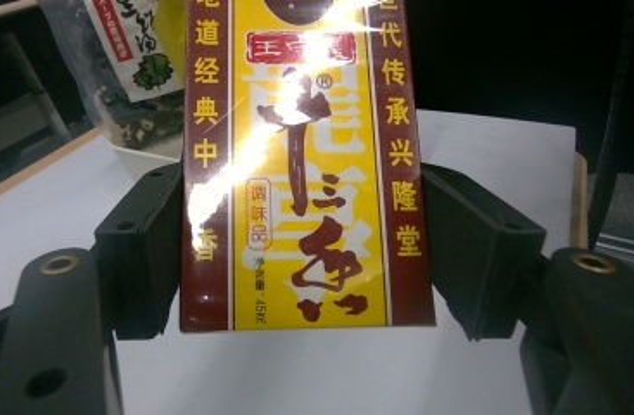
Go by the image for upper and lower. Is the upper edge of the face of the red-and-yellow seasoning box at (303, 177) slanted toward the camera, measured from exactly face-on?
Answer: no
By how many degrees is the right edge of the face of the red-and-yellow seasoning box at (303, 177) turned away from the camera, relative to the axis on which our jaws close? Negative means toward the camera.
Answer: 1
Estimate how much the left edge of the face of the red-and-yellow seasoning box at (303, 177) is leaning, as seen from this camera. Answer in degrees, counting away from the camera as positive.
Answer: -5
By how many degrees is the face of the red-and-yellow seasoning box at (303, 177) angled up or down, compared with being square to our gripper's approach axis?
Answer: up by 29 degrees
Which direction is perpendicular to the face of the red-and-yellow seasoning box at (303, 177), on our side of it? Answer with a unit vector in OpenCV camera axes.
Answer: x=0.13, y=-0.21, z=-0.97
